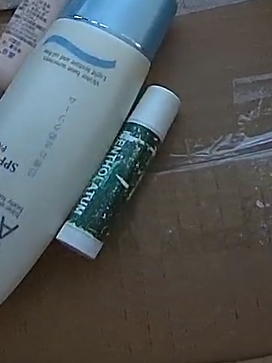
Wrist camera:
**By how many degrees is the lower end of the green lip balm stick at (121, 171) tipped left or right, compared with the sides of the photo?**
31° left.

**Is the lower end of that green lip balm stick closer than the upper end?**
Yep.

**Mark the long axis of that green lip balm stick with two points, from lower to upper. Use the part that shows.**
(72, 251) and (169, 90)

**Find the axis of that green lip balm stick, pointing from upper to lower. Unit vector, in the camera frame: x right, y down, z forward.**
x=-0.49, y=0.86, z=-0.14

